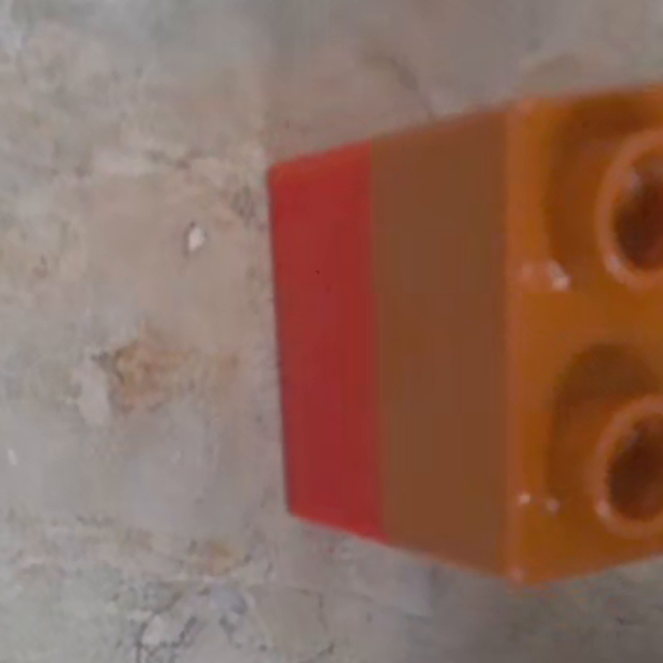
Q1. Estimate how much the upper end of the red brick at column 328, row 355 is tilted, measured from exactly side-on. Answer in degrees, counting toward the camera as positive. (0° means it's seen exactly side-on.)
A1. 7

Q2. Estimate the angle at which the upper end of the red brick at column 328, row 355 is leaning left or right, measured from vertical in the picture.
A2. 2° left

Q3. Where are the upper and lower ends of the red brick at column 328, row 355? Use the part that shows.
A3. column 319, row 150 and column 335, row 546

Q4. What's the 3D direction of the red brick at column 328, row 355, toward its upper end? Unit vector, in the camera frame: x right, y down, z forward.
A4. x=-0.07, y=-0.99, z=-0.10

